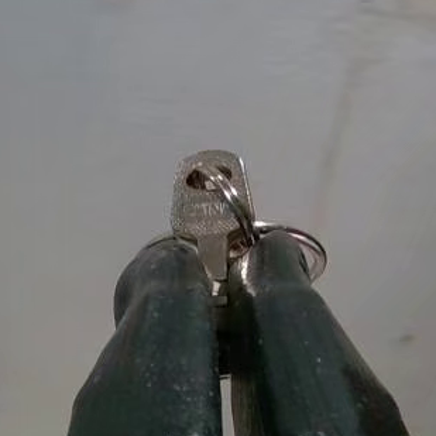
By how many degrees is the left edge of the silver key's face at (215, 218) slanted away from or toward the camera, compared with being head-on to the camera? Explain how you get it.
Normal (right, down, forward): [-0.07, -0.49, -0.87]
Result: Away from the camera by 5 degrees.
